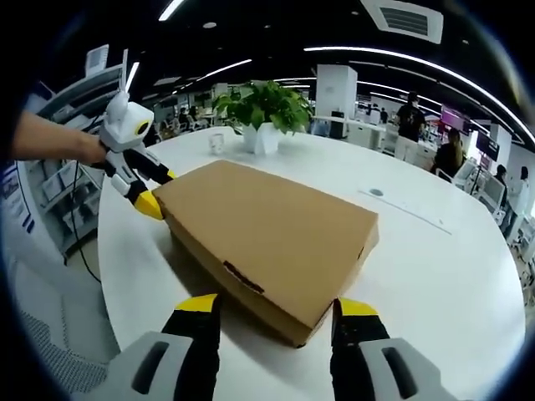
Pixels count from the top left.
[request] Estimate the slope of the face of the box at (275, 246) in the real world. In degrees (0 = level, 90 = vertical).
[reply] 1°
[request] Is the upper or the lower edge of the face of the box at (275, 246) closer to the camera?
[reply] lower
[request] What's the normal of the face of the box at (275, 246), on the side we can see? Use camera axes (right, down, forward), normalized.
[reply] (-0.05, -0.86, -0.52)
